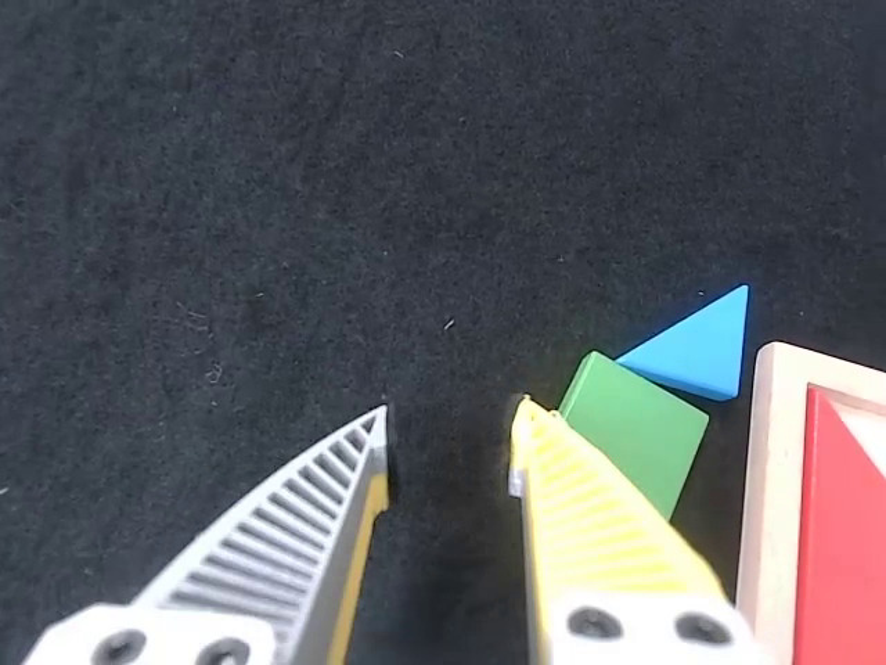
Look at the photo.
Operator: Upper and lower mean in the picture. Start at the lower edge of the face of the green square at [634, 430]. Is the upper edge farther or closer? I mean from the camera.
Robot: Farther.
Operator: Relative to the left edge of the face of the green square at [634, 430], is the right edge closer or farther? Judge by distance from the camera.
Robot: Farther.
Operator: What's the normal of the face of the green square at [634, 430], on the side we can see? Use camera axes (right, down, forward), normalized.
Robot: x=0.14, y=-0.28, z=-0.95
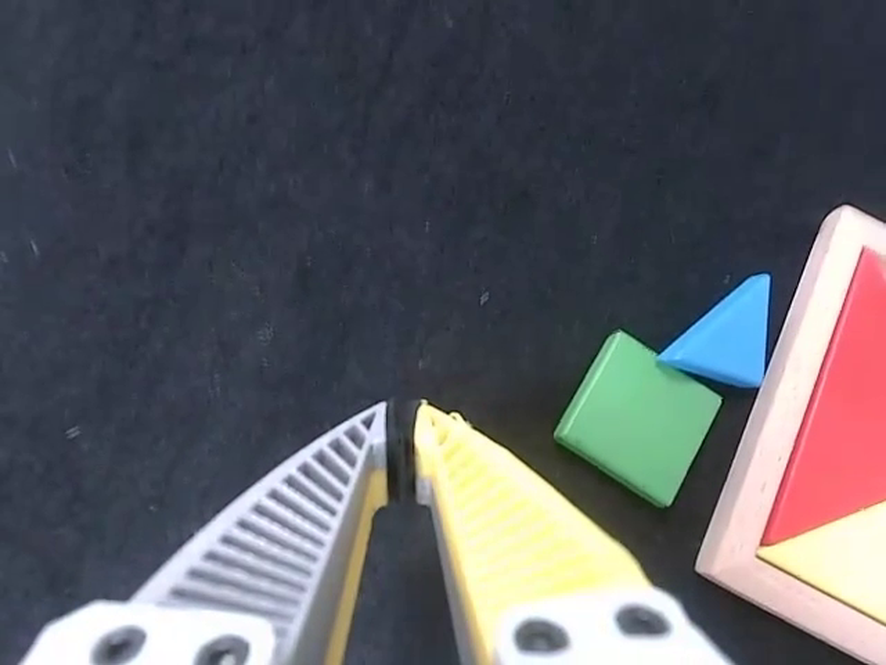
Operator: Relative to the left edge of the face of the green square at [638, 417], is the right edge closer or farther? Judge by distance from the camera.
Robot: Farther.
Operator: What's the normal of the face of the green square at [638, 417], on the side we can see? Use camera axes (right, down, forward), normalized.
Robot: x=0.11, y=-0.17, z=-0.98
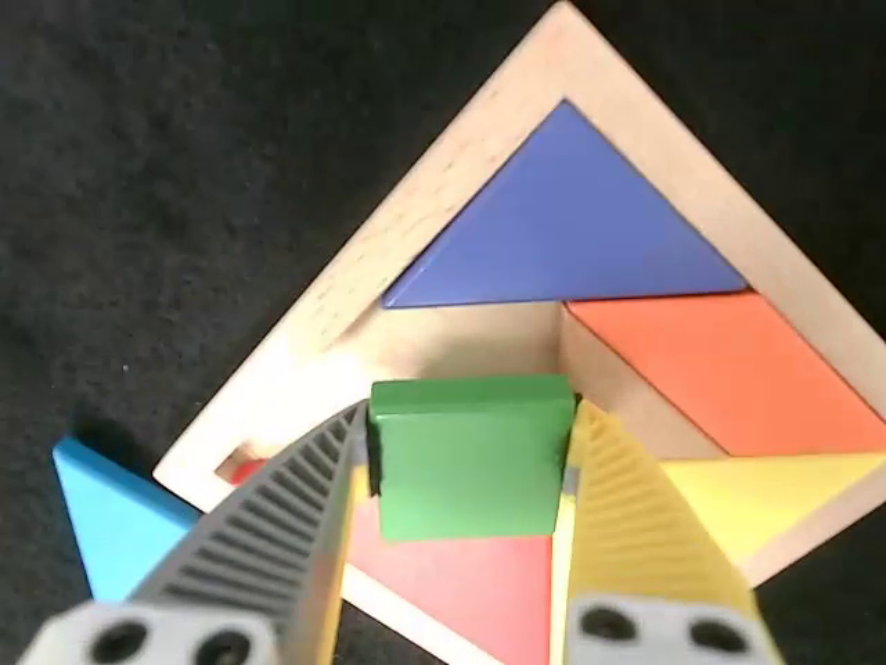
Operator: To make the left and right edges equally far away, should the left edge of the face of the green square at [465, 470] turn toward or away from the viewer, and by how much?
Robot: Turn it away from the viewer by 6 deg.
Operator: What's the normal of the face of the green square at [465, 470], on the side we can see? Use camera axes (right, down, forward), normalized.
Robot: x=0.05, y=0.48, z=-0.87
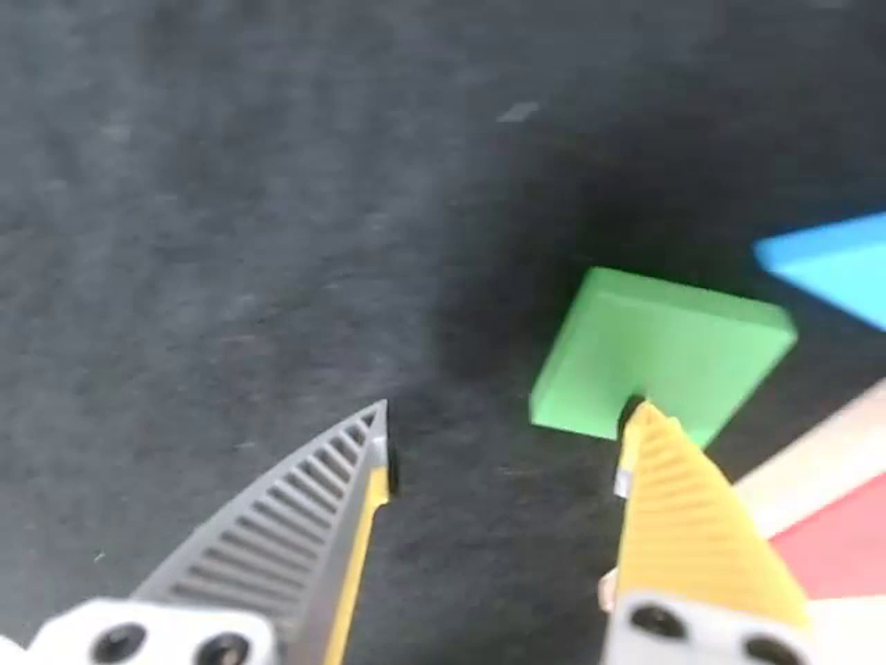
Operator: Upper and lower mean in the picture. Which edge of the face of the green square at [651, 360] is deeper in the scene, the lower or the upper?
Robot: Lower.
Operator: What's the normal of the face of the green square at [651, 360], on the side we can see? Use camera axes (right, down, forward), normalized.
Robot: x=-0.10, y=0.66, z=-0.74
